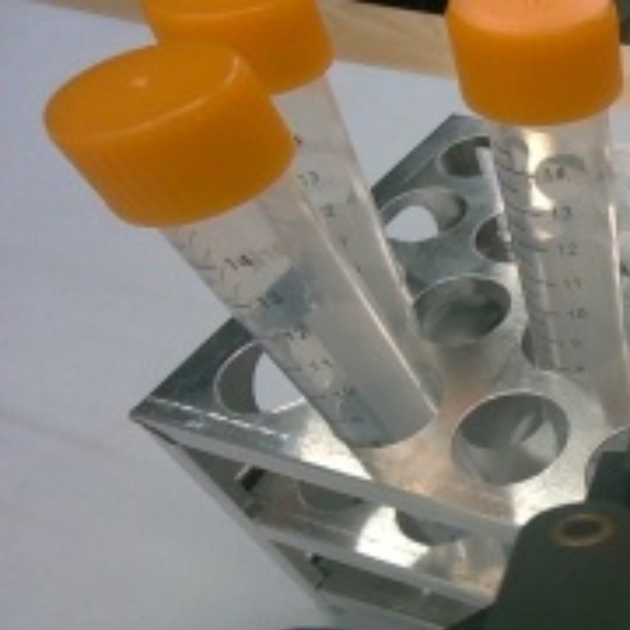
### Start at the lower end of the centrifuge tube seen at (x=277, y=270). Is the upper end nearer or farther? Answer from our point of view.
Nearer.

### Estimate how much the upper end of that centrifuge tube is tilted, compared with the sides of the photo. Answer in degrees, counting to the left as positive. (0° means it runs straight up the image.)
39

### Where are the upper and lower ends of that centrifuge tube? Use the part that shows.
(x=104, y=61) and (x=410, y=434)

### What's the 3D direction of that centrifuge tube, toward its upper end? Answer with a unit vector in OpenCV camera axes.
x=-0.43, y=-0.61, z=-0.67

